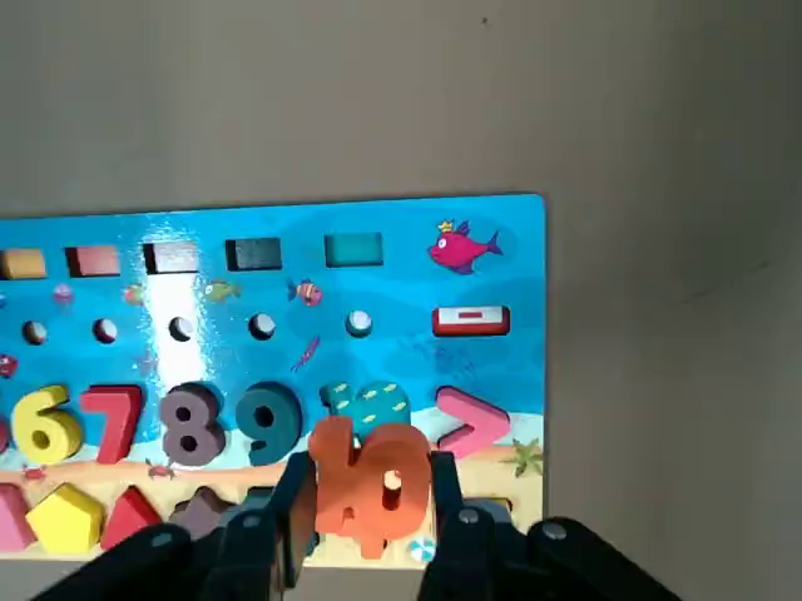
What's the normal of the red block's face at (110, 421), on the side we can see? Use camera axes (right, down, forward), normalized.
(-0.08, 0.21, -0.97)
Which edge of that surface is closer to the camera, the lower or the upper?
upper
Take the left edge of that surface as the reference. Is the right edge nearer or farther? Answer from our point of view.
nearer
